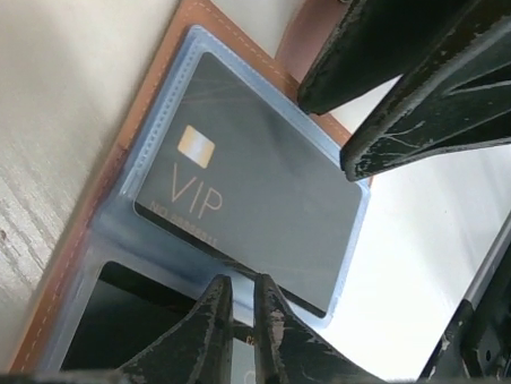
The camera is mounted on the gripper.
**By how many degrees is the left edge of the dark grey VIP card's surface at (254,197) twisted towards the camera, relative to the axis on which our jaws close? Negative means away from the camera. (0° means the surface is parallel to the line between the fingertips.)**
40

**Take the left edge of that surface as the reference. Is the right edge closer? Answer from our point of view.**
no

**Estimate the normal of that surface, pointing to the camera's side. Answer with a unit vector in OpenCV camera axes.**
x=0.65, y=-0.08, z=-0.76

